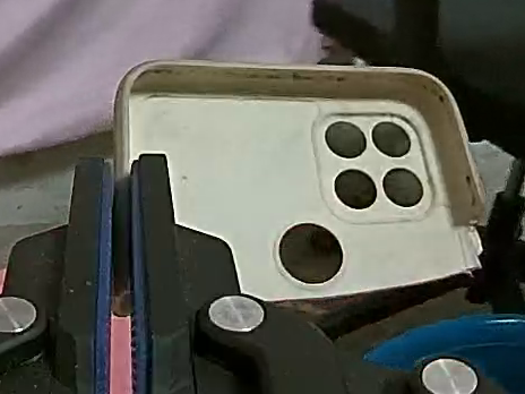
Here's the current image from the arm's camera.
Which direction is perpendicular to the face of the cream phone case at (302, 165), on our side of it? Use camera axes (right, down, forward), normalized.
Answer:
(0.26, -0.38, -0.89)
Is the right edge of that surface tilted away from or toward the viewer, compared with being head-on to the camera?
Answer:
Away
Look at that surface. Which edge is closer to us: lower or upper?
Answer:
Lower
